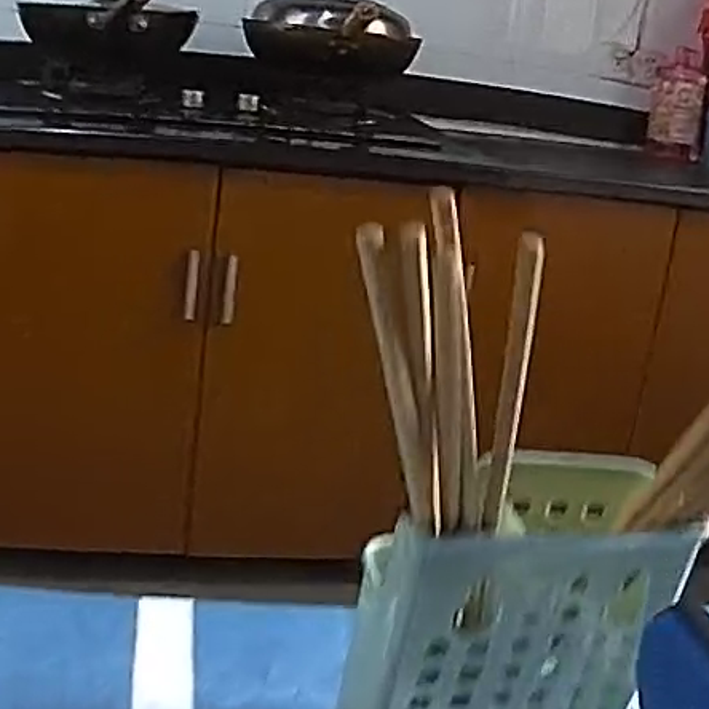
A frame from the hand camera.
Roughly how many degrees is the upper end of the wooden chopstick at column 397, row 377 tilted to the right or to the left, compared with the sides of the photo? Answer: 11° to the left.
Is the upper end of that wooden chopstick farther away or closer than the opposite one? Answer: Closer.
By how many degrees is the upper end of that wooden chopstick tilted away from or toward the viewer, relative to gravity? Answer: 22° toward the viewer.
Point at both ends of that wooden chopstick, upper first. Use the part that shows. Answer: column 365, row 223 and column 427, row 530
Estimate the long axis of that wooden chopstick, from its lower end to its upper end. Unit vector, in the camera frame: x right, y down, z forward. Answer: (-0.18, -0.78, -0.60)
